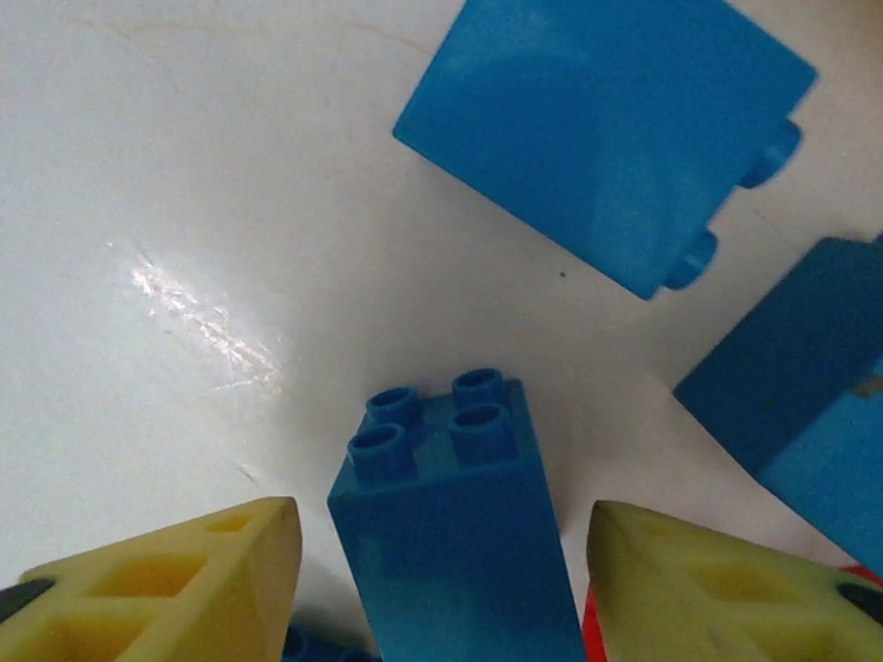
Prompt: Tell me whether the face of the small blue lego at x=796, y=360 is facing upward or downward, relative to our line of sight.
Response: Up.

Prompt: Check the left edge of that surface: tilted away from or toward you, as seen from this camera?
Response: Away.

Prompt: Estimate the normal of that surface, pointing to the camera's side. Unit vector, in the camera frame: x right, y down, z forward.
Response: [-0.80, -0.59, -0.13]

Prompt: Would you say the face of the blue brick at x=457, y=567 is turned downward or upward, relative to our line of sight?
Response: Down.

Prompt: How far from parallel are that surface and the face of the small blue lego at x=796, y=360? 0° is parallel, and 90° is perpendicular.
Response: 88°.

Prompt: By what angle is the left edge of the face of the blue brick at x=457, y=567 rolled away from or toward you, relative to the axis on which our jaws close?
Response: 4° away.

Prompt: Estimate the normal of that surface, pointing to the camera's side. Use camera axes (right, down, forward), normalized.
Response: [-0.07, 0.25, -0.97]

